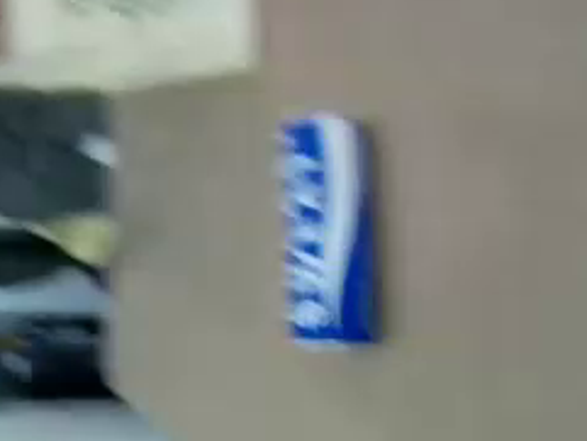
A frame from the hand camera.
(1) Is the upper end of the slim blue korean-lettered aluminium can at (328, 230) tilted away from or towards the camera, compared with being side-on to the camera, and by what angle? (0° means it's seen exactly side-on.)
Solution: Away from the camera by 4 deg
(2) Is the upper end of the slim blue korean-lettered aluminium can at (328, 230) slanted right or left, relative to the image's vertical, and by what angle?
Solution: Left by 3 deg
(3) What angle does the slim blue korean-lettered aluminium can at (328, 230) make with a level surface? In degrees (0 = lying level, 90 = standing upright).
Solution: 1 deg
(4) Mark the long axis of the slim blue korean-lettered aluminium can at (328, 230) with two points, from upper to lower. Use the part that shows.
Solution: (320, 115) and (332, 344)
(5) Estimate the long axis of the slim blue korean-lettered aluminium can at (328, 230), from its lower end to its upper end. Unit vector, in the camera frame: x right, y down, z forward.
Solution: x=-0.04, y=-1.00, z=0.08
